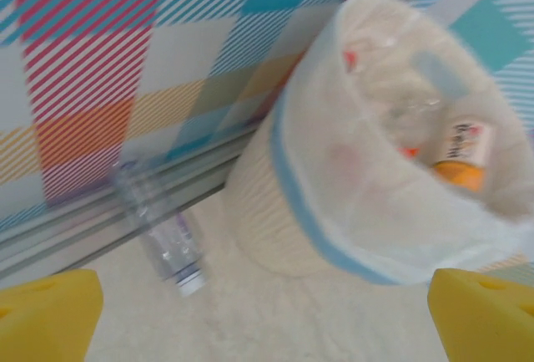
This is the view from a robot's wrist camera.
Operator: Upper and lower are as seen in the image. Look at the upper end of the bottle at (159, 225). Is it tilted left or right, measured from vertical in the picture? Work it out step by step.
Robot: Ends: upper (125, 160); lower (194, 291)
Result: Left.
